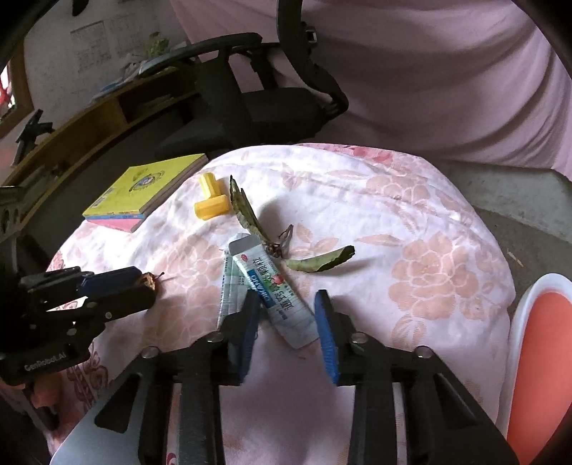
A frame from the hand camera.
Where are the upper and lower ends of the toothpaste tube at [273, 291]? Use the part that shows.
[239, 237] and [308, 344]
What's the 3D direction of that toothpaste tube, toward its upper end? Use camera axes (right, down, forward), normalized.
[-0.53, -0.69, 0.49]
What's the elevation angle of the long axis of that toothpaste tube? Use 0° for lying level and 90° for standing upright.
13 degrees.
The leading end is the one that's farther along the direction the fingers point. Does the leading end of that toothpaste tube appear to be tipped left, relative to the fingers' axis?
Yes.
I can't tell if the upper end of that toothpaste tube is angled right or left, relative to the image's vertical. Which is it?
Left.
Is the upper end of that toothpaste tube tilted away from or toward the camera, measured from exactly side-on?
Away.
